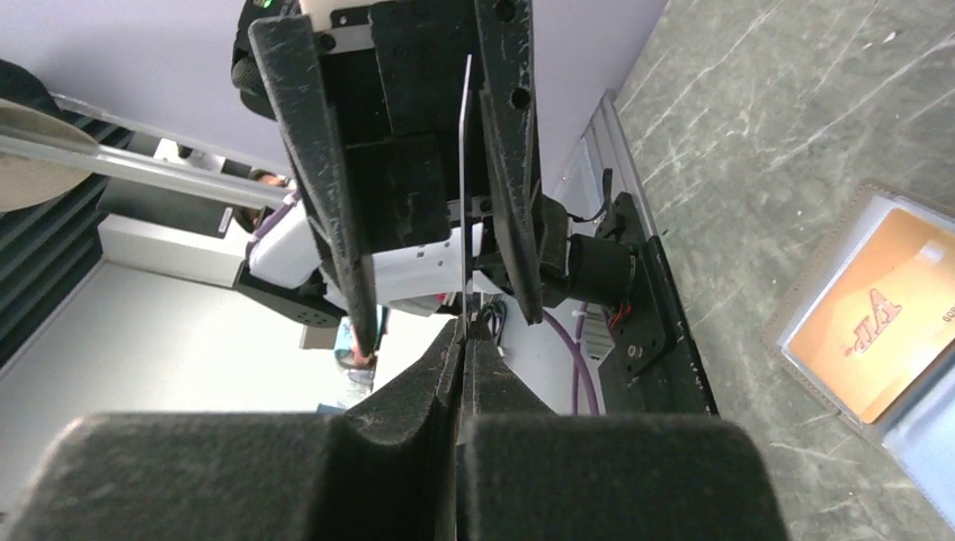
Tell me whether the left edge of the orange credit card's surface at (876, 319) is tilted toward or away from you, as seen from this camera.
away from me
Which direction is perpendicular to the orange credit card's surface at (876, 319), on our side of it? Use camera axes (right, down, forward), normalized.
[-0.94, -0.16, -0.29]
